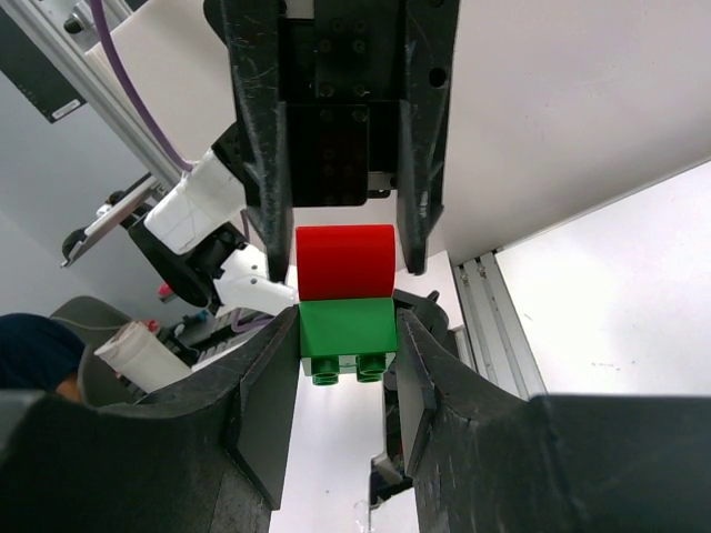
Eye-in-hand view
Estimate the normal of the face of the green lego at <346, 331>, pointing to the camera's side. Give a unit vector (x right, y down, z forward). [0.05, -0.42, -0.91]
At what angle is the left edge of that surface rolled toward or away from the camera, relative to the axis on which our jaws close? Toward by 4°.
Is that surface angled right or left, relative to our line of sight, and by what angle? Right by 2°.
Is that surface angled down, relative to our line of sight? No.
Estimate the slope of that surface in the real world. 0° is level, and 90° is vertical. 47°.
